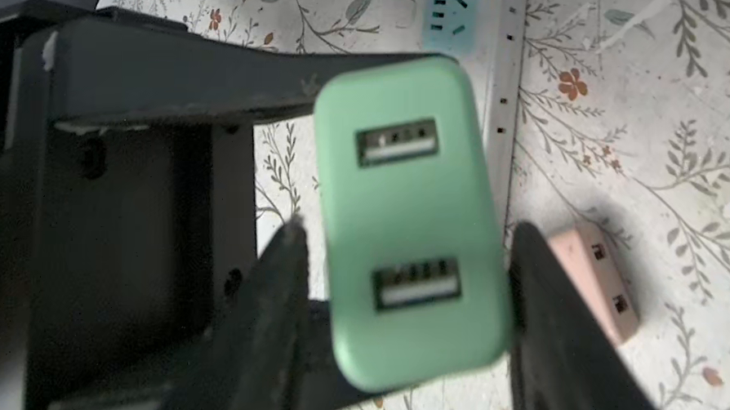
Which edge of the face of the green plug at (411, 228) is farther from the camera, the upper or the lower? Lower.
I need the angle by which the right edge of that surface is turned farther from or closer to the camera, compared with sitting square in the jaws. Closer by 2 degrees.
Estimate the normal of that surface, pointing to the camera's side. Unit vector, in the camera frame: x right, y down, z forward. [-0.10, 0.11, -0.99]
